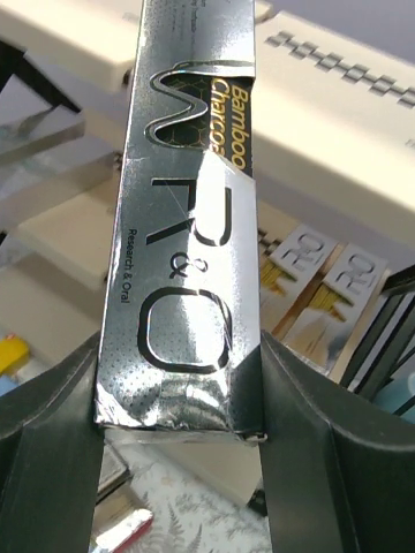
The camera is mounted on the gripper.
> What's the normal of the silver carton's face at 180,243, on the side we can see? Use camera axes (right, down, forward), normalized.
x=0.14, y=-0.43, z=-0.89
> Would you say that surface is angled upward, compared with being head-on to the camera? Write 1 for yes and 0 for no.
1
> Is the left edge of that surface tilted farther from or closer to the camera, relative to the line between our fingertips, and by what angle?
6 degrees closer to the camera
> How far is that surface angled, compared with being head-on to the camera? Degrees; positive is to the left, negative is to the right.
-6
